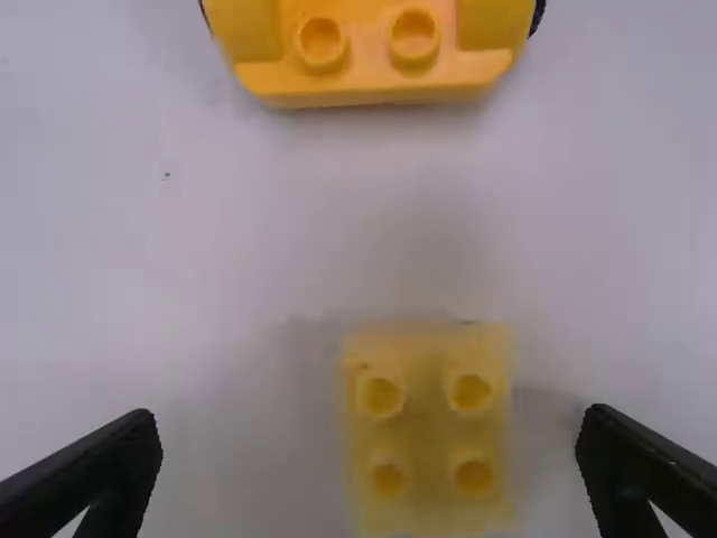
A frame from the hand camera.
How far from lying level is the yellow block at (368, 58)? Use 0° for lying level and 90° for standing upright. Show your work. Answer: Ends: left (210, 55); right (526, 62)
Axis, right to left (right, down, forward): x=-0.99, y=-0.06, z=0.09
Up: x=-0.13, y=0.10, z=-0.99
Result: 2°
